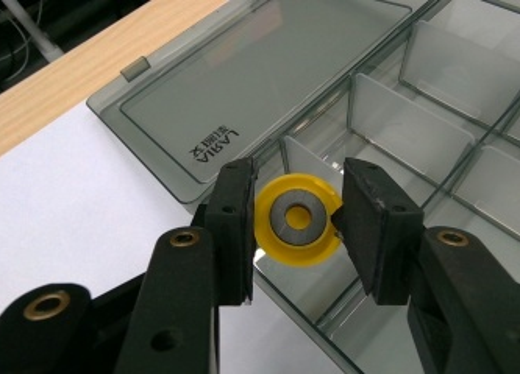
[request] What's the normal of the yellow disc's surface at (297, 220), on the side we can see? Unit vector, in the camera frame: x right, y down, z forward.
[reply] x=-0.02, y=-0.28, z=-0.96
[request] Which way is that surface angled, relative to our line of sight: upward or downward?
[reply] upward
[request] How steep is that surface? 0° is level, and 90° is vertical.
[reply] 16 degrees
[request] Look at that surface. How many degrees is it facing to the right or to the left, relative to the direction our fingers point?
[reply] 2 degrees to the right
